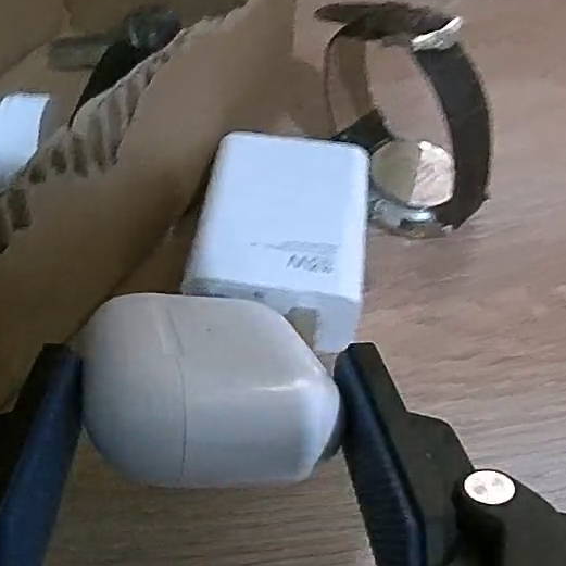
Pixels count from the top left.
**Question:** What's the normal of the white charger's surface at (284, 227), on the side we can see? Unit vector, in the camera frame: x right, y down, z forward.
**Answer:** x=0.07, y=-0.58, z=-0.81

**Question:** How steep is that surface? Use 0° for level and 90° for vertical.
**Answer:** 0°

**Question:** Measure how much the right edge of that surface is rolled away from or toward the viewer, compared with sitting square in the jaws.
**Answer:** 1° toward the viewer

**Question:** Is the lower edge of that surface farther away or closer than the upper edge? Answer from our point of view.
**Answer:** Closer

